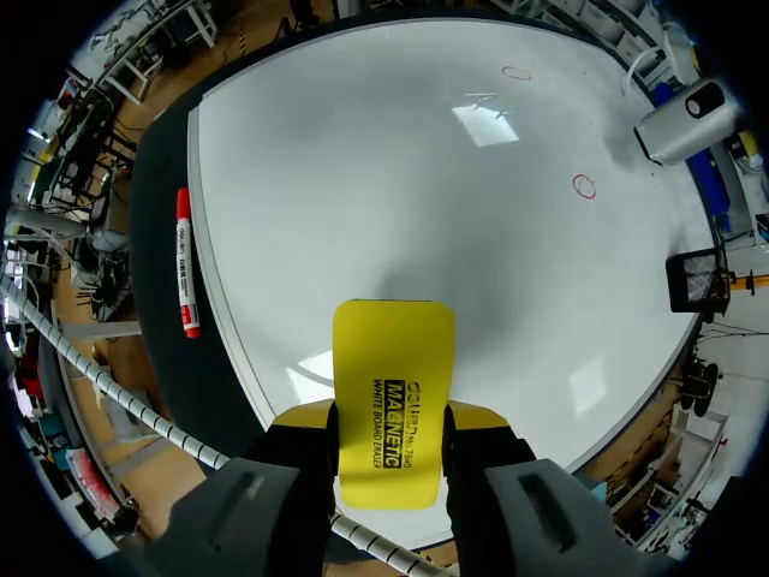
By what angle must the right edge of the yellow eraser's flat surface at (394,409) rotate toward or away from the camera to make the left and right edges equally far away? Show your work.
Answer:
Normal (right, down, forward): (-0.04, -0.05, -1.00)
Result: 0°.
